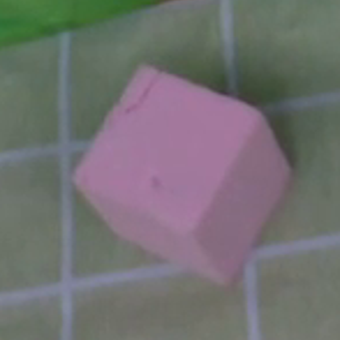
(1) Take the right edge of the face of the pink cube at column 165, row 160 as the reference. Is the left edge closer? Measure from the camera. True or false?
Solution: false
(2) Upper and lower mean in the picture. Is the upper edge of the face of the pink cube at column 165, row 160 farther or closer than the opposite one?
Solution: farther
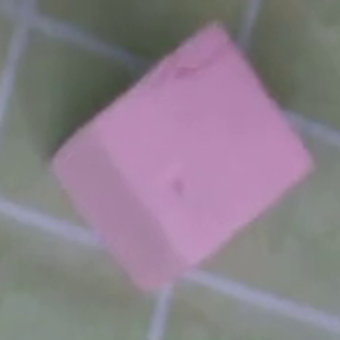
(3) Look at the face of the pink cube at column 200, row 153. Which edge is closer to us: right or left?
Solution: left
